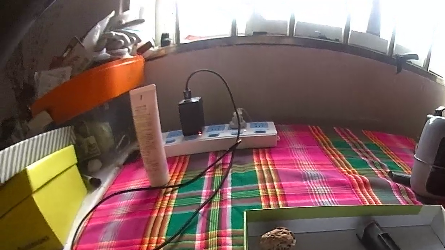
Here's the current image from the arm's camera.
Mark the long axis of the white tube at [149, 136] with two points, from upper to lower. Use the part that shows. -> [144, 86] and [160, 186]
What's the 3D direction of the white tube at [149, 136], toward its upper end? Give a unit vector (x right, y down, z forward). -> [-0.06, -0.97, -0.22]
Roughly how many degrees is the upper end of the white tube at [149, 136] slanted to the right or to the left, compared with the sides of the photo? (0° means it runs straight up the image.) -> 9° left
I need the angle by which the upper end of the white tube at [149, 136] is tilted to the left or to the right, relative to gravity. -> 4° right
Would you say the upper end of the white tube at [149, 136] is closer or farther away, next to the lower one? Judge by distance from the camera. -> closer
